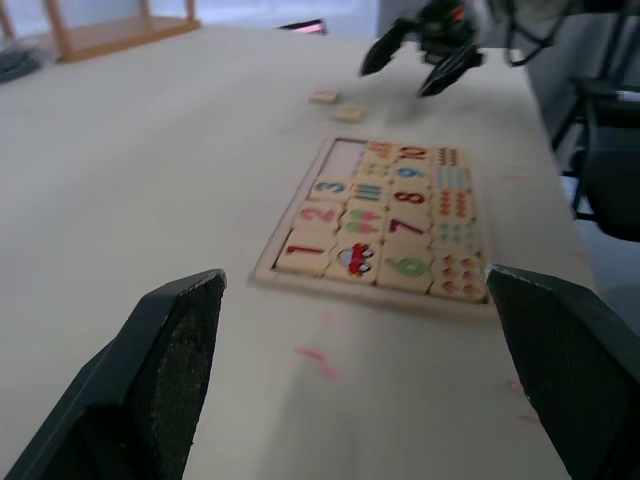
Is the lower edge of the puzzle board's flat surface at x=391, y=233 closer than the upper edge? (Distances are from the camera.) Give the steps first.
Normal (right, down, forward): [0.02, -0.79, -0.61]
Result: yes
